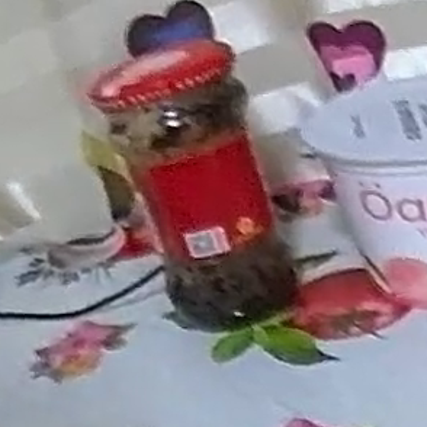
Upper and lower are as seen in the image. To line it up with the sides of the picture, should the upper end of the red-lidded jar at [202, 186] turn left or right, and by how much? turn it 19 deg right
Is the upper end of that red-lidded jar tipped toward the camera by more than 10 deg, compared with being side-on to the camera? yes
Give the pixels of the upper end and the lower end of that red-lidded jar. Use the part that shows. [155, 50] and [248, 324]
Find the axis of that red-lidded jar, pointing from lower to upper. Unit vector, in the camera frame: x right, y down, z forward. (-0.28, -0.88, -0.39)
